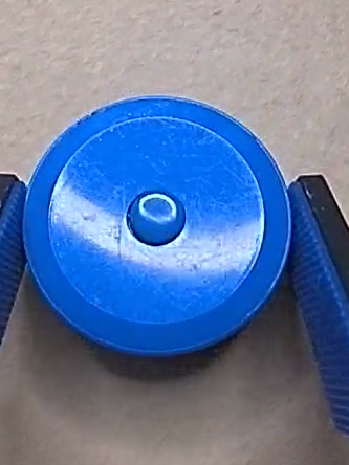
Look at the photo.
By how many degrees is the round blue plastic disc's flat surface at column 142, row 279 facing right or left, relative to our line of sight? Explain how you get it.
Normal (right, down, forward): [-0.02, -0.17, -0.99]
Result: 4 deg left
